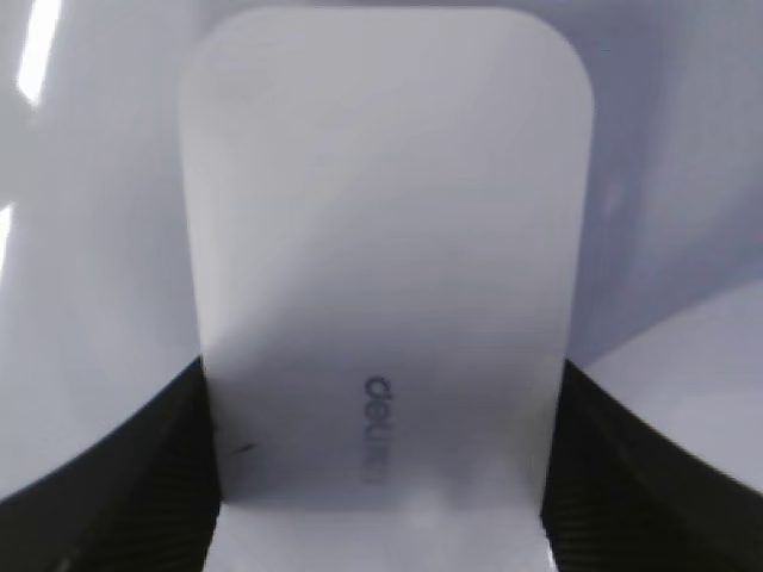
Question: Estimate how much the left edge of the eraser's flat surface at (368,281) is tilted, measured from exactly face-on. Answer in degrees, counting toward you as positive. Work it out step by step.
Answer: Normal (right, down, forward): [-0.05, 0.34, -0.94]
Result: -4

